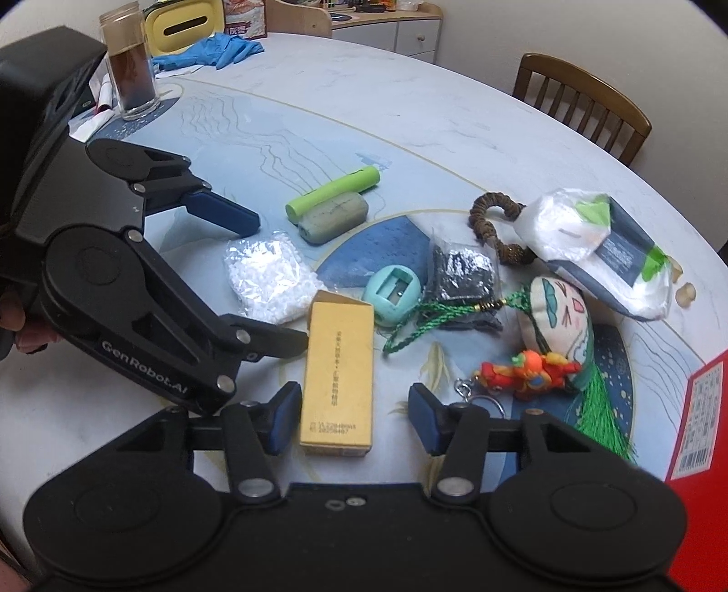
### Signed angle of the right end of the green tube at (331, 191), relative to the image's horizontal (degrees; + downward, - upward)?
-22

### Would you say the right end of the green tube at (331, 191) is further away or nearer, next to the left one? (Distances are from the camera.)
further away

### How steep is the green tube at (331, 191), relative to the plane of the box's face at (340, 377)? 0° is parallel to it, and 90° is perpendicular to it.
4°

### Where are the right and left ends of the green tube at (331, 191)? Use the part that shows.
(379, 172) and (285, 211)

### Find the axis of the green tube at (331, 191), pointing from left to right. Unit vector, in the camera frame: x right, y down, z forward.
x=0.75, y=-0.48, z=0.46

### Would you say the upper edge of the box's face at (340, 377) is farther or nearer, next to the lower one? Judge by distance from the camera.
farther

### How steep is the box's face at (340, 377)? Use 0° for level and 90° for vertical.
0°

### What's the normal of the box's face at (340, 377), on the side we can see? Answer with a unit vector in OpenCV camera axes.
x=0.07, y=-0.55, z=-0.83

